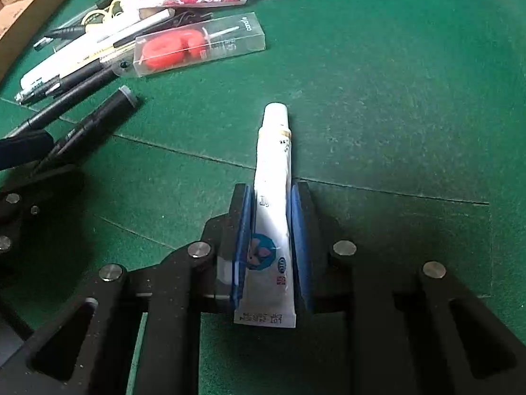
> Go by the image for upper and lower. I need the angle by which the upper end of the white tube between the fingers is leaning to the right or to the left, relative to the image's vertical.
3° right.
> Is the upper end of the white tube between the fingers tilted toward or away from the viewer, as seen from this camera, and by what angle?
19° away.
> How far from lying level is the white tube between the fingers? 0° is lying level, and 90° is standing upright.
0°.
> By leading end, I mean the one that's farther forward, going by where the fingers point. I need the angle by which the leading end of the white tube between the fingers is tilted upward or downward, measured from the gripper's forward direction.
40° up.
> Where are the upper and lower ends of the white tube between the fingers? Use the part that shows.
[276, 103] and [266, 326]
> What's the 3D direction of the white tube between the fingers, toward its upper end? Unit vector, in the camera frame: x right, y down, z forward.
[0.05, -0.94, 0.34]
